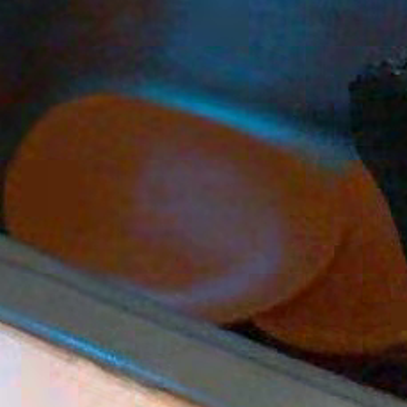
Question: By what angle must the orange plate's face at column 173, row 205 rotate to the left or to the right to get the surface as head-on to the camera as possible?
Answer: Turn it left by 5°.

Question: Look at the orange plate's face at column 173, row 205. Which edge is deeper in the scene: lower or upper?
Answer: Upper.

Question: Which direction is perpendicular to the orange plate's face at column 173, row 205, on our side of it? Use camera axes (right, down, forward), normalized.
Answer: [0.08, -0.73, -0.68]

